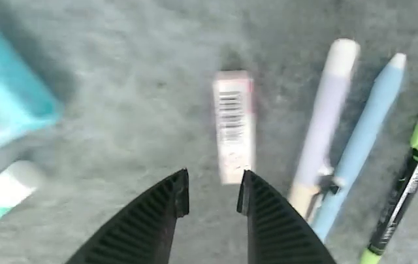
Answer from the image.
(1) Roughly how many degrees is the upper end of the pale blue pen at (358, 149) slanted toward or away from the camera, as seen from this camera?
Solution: toward the camera by 24 degrees
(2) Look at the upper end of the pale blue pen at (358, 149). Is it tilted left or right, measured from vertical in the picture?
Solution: right
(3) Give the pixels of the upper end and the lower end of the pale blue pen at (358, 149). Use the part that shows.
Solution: (402, 53) and (317, 237)
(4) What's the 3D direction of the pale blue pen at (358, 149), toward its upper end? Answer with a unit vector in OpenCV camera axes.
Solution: (0.16, -0.88, -0.45)
